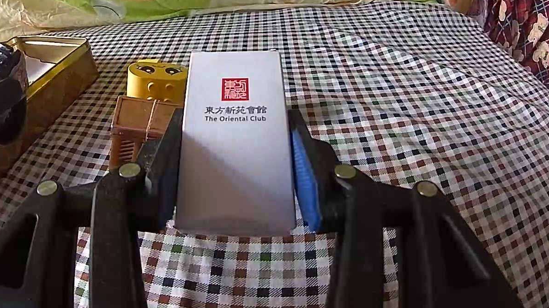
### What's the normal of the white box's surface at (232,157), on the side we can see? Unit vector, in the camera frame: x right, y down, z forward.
x=0.07, y=-0.29, z=-0.95

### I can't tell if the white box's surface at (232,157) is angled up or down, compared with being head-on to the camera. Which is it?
Up

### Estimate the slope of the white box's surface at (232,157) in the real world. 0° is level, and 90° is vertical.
25 degrees

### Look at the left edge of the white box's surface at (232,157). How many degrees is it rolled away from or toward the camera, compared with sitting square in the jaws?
Away by 3 degrees

